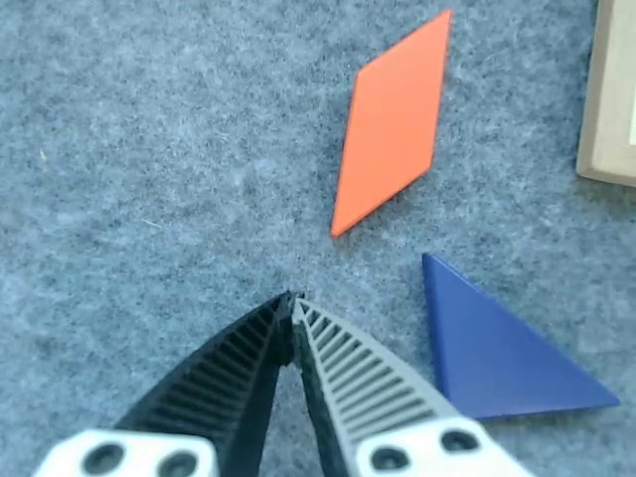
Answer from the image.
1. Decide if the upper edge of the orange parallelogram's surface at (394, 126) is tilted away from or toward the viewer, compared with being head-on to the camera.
Away
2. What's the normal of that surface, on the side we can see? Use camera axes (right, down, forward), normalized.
(-0.02, -0.08, -1.00)
